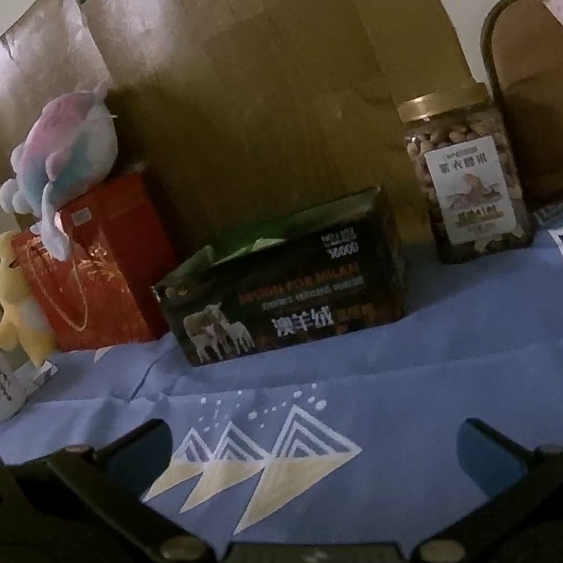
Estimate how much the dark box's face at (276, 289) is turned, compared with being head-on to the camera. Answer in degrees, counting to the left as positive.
19
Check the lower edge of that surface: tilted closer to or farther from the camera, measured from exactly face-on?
farther from the camera
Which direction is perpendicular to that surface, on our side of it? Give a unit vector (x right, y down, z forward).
(-0.29, 0.38, -0.88)
